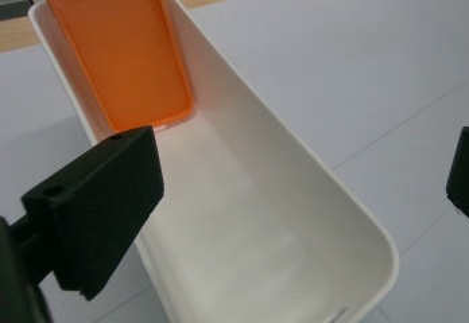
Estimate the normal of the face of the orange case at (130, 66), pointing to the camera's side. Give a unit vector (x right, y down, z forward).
[0.37, 0.38, -0.85]
